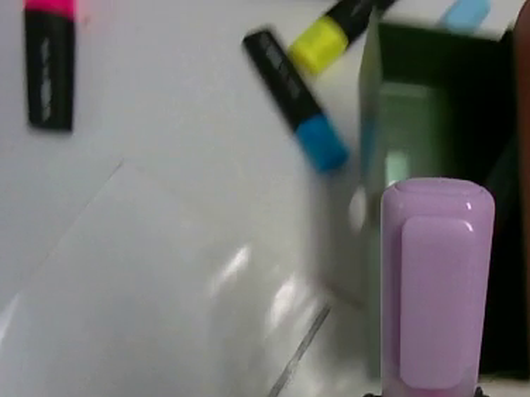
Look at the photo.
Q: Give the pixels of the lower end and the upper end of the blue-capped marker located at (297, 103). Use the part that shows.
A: (337, 168) and (252, 32)
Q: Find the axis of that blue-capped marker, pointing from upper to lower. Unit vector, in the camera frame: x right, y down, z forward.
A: [0.49, 0.81, -0.32]
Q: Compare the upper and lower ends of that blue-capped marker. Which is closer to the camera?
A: The lower end
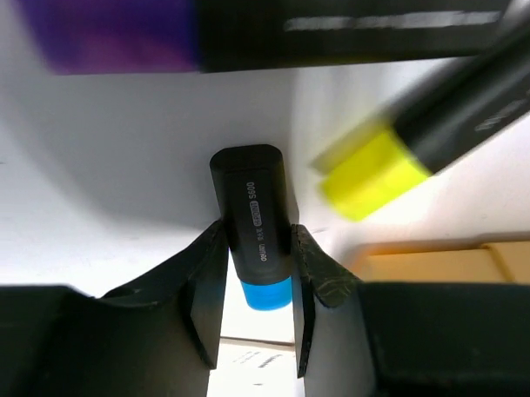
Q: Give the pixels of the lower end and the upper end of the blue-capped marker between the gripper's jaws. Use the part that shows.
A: (268, 310) and (247, 145)
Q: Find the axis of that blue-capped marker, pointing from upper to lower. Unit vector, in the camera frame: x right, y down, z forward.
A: [0.08, 0.75, 0.65]
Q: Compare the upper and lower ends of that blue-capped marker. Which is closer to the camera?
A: The upper end
